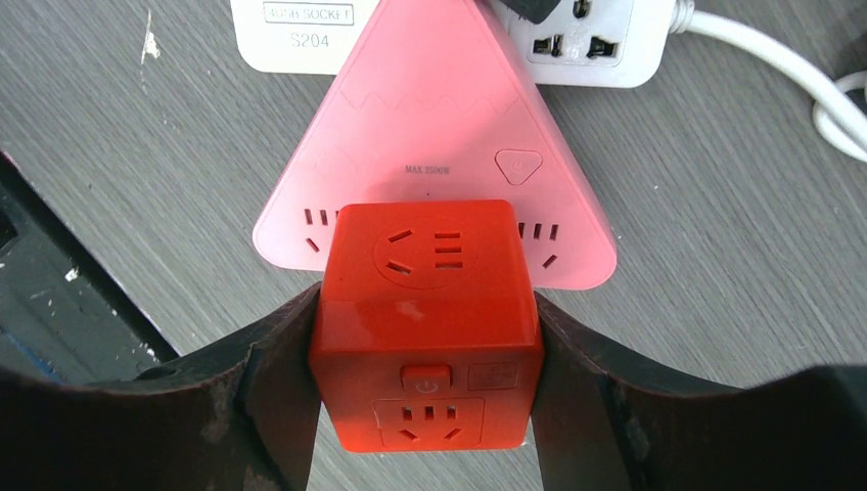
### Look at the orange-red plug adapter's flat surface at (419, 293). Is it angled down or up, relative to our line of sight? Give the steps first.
Normal (right, down, forward): [-0.05, -0.65, -0.76]
Result: up

